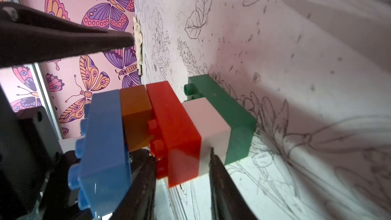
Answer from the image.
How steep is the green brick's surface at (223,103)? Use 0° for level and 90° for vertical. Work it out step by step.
Normal (right, down, forward): x=0.03, y=-0.78, z=-0.63
Up: x=-0.90, y=0.21, z=-0.38
Result: 87°.
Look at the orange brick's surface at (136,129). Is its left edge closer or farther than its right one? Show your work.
Normal (right, down, forward): x=0.41, y=0.51, z=-0.75
Result: Closer.
